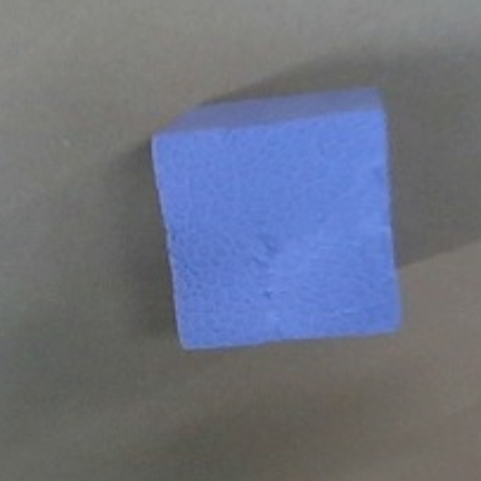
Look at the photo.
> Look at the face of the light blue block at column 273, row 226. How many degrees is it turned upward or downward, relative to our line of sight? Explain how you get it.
Normal (right, down, forward): (-0.10, 0.25, -0.96)
Result: 14 deg downward
